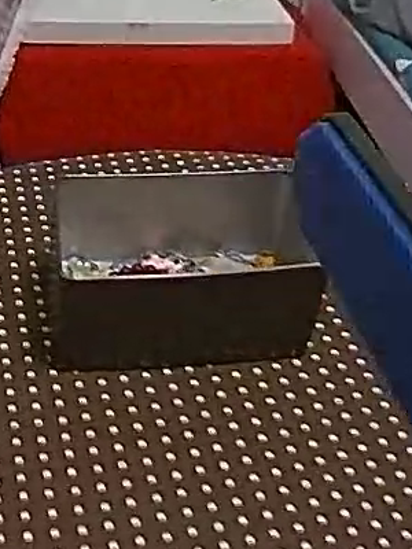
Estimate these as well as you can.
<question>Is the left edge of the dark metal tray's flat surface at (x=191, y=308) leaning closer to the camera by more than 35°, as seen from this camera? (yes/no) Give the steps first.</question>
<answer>Normal (right, down, forward): [0.19, 0.64, -0.75]
Result: no</answer>
